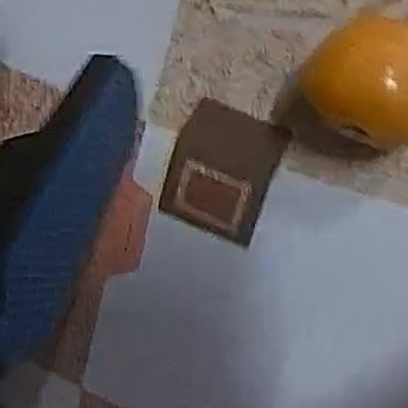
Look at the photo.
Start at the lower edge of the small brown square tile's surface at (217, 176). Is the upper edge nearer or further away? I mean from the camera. Nearer
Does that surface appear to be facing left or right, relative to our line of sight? Left
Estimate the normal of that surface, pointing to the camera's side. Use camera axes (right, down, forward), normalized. [-0.35, 0.18, -0.92]
